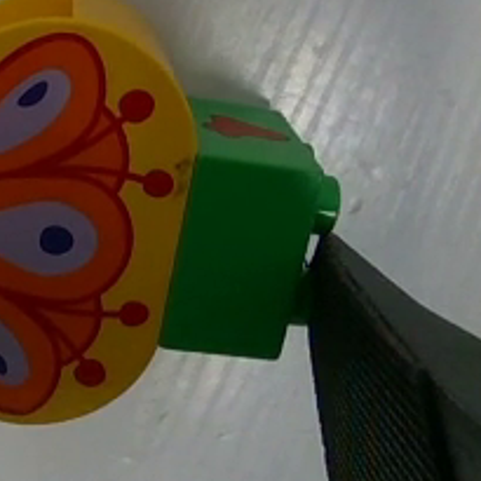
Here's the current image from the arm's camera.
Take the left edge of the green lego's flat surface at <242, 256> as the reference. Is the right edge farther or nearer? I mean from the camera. Farther
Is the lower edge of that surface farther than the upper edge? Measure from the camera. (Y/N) Y
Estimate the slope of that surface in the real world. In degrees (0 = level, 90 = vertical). 1 deg
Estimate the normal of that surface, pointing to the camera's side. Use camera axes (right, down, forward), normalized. x=0.19, y=0.40, z=-0.90
